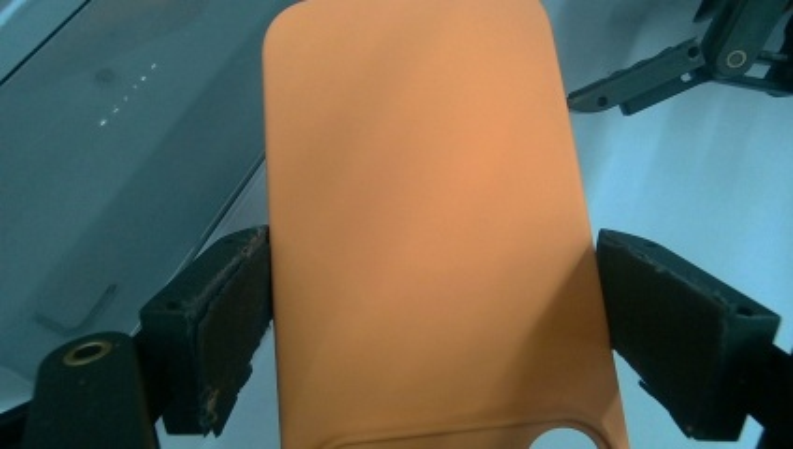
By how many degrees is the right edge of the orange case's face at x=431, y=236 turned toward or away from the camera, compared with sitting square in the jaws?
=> 0°
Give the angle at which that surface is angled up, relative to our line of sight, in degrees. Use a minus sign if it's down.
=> 9
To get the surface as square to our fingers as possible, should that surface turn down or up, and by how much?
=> turn it 28° down
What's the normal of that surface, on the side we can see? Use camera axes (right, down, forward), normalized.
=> [-0.01, -0.19, -0.98]
